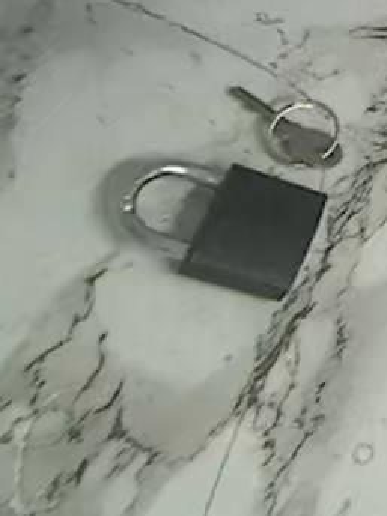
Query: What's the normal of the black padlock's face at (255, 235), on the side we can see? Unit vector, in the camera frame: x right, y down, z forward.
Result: x=0.18, y=-0.40, z=-0.90
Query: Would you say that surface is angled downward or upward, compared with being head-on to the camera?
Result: Up
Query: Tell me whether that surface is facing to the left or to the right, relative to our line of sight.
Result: Right
